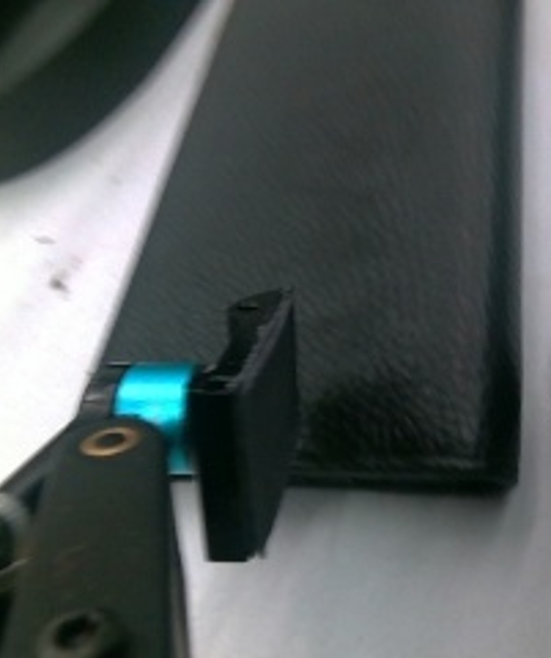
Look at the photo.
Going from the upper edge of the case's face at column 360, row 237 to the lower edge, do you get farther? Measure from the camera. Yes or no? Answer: no
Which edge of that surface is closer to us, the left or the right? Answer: right
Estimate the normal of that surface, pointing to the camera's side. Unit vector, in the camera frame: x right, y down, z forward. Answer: x=-0.48, y=-0.45, z=-0.75
